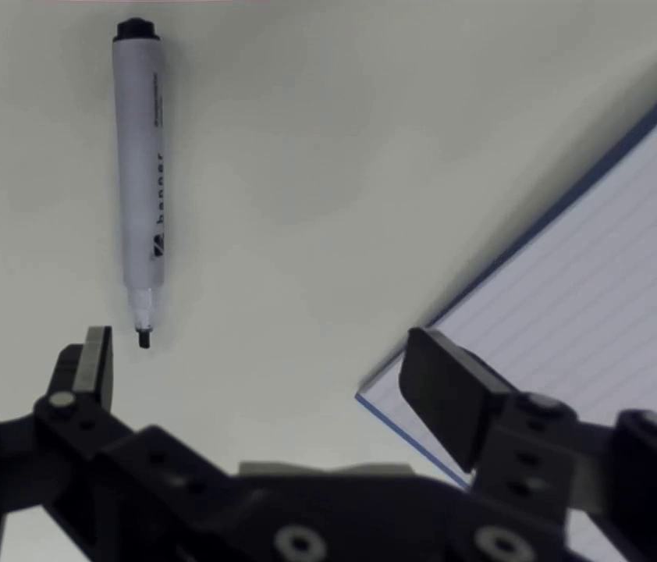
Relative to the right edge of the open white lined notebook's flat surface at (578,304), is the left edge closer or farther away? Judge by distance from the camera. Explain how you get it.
Normal (right, down, forward): (0.19, 0.22, -0.95)
Result: closer
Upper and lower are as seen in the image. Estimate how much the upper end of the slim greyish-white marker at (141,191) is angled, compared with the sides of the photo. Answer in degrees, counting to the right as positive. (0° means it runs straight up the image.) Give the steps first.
Ends: upper (137,18); lower (145,347)
Result: -1
